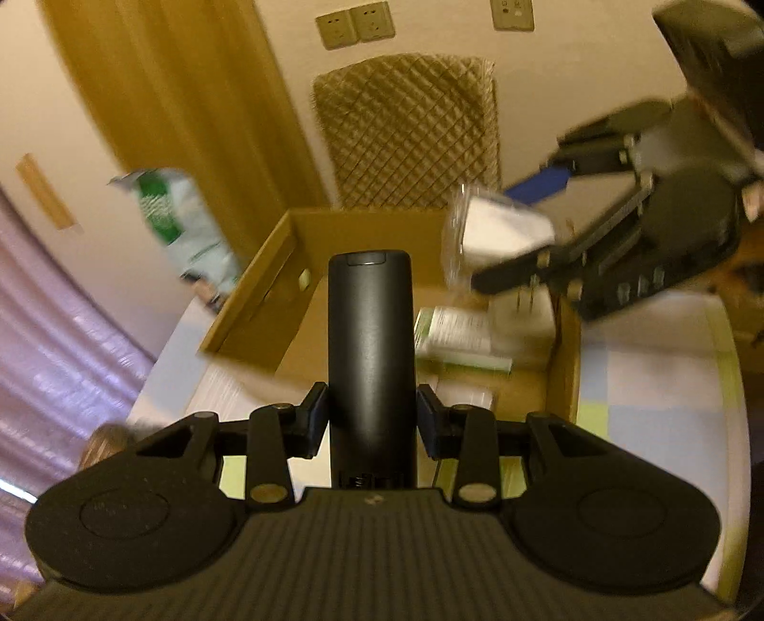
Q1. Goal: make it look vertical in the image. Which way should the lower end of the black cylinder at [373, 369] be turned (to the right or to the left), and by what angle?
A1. Turn it 1° right

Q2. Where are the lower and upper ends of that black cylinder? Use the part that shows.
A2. [372, 488] and [374, 250]

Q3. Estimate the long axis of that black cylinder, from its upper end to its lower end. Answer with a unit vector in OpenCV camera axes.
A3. x=-0.01, y=0.98, z=-0.18

